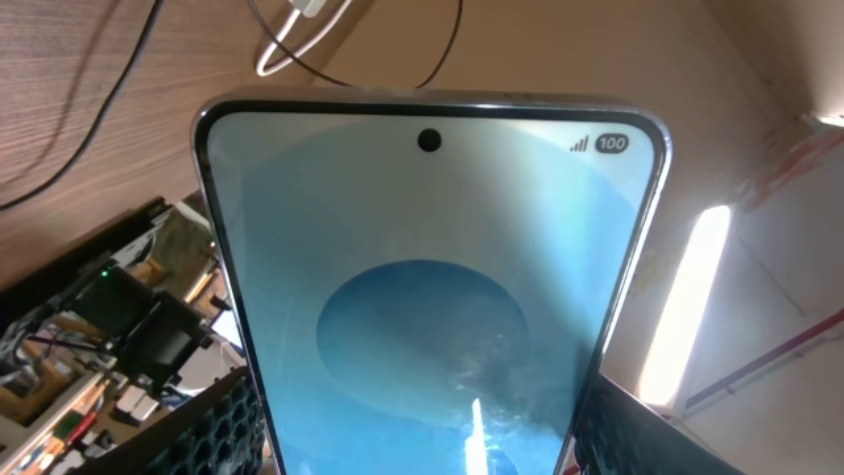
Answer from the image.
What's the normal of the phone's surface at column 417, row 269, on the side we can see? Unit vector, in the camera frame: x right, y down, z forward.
[-0.02, 0.43, -0.90]
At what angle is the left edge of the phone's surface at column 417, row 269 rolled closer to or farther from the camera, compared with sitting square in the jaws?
1 degree farther
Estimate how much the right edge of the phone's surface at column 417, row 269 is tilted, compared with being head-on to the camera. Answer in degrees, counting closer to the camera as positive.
2
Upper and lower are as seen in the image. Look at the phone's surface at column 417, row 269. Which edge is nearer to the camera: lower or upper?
upper
